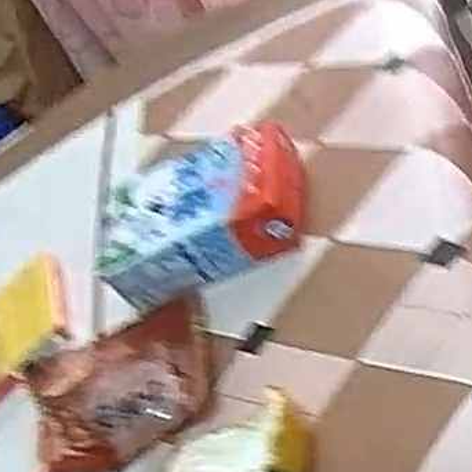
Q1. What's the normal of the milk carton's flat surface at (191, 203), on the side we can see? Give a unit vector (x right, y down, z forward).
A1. x=-0.47, y=-0.56, z=-0.69

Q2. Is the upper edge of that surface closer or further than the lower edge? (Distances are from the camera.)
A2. further

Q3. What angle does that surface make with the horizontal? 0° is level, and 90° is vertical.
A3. 2°

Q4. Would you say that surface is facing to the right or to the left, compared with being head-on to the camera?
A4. left

